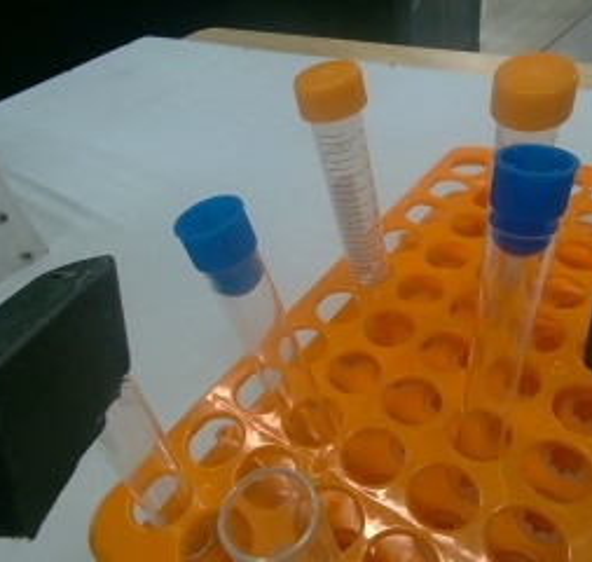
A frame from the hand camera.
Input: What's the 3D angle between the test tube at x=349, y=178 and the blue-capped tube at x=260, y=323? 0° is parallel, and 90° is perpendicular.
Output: 0°.
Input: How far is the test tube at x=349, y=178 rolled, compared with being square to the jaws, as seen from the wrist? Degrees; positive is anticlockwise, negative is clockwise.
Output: 14
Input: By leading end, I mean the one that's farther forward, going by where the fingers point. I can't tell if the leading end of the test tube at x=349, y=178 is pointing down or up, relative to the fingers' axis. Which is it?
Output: Down.
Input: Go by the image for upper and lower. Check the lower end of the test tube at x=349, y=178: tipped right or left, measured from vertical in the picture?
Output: Right.
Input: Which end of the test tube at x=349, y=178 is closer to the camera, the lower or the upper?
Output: The upper end.
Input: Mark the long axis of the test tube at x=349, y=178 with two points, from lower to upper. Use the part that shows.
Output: x=372, y=286 and x=324, y=62
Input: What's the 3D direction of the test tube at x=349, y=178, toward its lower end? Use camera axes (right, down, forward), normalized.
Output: (0.25, 0.68, 0.69)
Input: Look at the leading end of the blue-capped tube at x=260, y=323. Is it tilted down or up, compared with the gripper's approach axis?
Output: Down.
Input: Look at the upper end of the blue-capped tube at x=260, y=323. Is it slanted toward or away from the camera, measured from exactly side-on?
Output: Toward the camera.
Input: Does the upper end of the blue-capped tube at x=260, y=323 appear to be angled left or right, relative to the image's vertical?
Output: Left.
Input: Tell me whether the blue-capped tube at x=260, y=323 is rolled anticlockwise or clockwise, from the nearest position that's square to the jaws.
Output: Anticlockwise.
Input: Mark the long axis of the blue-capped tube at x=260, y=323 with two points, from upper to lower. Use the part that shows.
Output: x=201, y=202 and x=320, y=447
